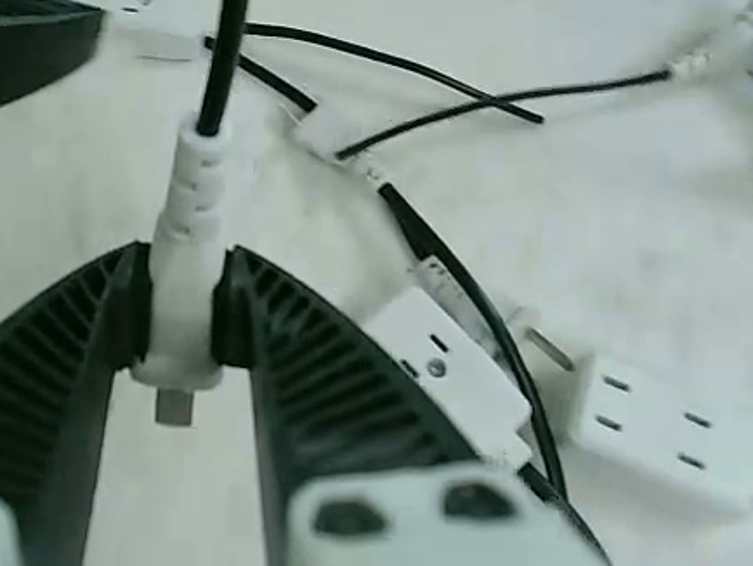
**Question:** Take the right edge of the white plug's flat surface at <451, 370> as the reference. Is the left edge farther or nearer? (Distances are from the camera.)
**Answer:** Nearer

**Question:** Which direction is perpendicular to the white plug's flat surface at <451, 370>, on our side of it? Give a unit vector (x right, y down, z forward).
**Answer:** x=0.16, y=-0.39, z=-0.91

